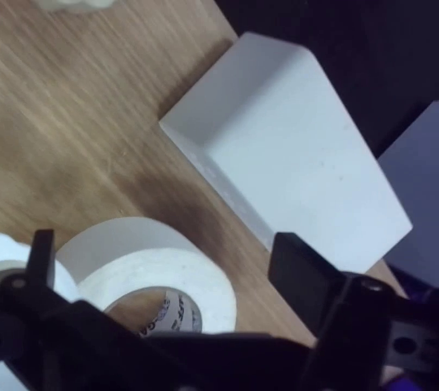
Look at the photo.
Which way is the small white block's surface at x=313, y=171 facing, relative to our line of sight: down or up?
down
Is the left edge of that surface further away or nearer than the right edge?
nearer
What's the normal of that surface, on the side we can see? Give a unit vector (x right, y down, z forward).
(0.51, 0.34, -0.79)
